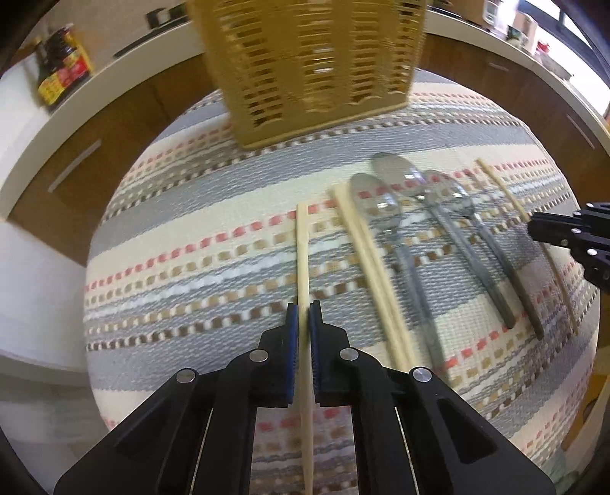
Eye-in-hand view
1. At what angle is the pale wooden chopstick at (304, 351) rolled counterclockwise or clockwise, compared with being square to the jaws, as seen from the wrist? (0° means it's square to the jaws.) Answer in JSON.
{"direction": "counterclockwise", "degrees": 2}
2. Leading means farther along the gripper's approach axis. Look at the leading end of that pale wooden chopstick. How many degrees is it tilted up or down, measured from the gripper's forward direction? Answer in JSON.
{"direction": "up", "degrees": 54}
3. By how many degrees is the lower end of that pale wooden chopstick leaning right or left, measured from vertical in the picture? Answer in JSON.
{"direction": "right", "degrees": 1}
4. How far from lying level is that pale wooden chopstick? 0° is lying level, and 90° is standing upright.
1 degree
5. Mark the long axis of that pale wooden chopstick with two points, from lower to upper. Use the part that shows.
(308, 494) and (301, 202)
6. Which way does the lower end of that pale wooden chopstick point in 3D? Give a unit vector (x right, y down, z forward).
x=0.02, y=0.93, z=-0.38
